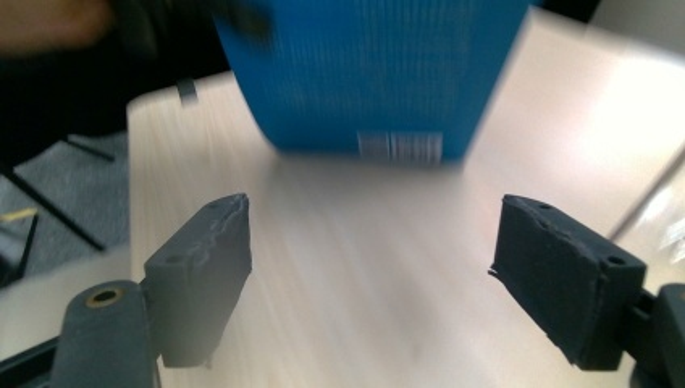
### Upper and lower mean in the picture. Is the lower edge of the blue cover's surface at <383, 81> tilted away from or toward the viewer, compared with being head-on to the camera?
Away

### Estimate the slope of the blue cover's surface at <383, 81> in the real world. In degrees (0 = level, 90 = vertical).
78 deg

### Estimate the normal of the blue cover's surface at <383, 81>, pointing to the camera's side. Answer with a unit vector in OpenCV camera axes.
x=-0.12, y=0.84, z=-0.53

